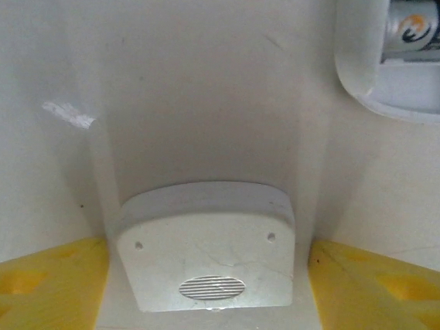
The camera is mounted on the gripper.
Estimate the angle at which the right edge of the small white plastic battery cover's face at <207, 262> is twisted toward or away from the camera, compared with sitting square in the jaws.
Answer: 0 deg
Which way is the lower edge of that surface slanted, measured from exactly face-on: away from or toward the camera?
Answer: Away
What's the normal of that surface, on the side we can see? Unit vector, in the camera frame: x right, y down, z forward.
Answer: (0.04, 0.48, -0.88)
